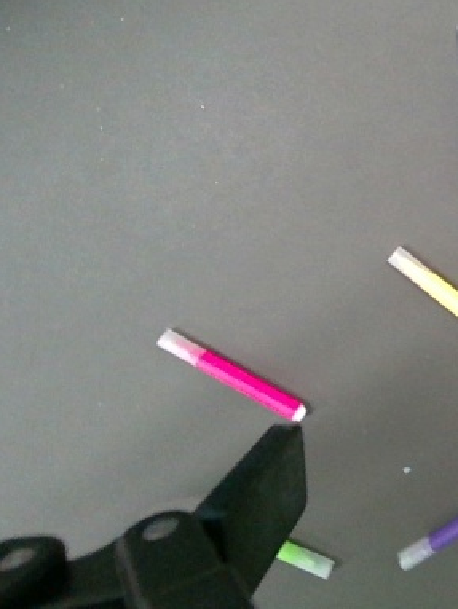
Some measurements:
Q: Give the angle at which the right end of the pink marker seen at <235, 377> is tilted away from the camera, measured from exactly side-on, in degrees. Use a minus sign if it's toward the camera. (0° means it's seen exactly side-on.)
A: -12
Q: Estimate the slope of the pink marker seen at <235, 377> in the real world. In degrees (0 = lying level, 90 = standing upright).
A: 3 degrees.
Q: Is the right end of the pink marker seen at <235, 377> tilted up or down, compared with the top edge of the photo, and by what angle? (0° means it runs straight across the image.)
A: 29 degrees down.
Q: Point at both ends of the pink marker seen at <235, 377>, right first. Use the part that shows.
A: <305, 415> and <161, 336>
